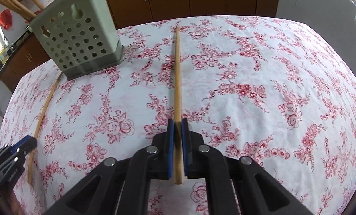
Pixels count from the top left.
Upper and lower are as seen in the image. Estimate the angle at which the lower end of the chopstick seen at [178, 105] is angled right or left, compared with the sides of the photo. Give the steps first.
Ends: lower [178, 184]; upper [177, 26]
Result: Right by 1°
